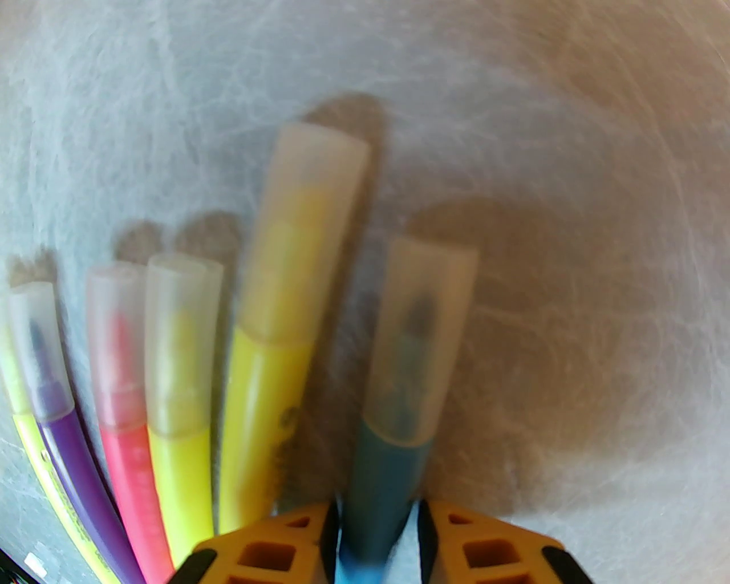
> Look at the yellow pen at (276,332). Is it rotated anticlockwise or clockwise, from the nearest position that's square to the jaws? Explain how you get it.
Ends: upper (329,129); lower (244,537)
Axis, lower to upper (right, down, forward): x=0.26, y=-0.96, z=-0.14
Fingers: x=0.01, y=-0.41, z=0.91
Result: Clockwise.
